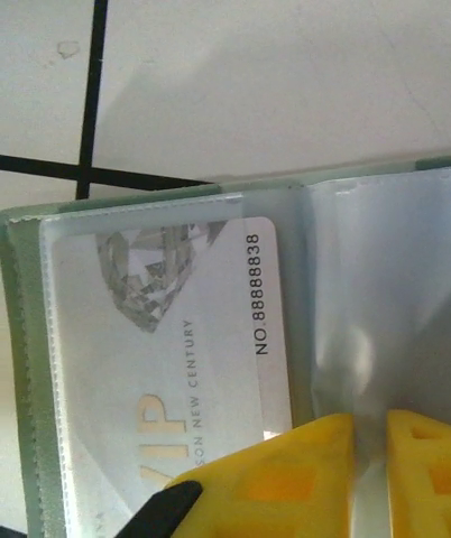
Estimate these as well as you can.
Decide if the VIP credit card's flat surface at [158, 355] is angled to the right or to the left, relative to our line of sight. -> Left
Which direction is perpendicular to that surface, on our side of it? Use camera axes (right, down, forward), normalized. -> x=-0.47, y=0.03, z=-0.88
